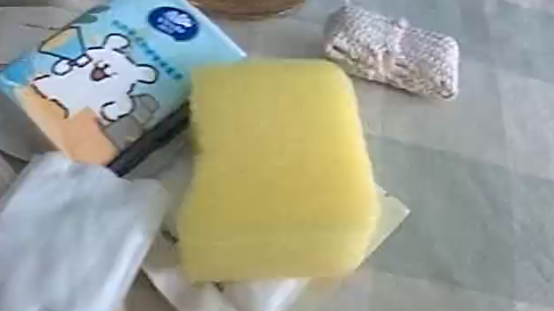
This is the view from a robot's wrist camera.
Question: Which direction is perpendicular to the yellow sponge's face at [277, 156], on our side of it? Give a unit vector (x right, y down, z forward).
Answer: x=0.06, y=-0.56, z=-0.83

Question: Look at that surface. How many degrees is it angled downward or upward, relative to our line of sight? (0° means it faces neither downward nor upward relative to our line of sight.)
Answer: up by 34 degrees

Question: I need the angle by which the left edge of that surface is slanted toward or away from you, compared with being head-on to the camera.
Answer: toward by 4 degrees

